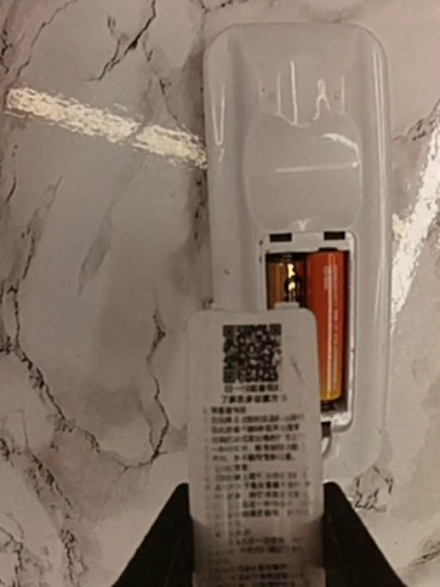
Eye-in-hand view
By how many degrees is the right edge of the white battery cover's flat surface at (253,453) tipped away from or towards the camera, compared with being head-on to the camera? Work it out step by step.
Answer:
Normal (right, down, forward): [-0.07, -0.22, -0.97]
Result: 0°.
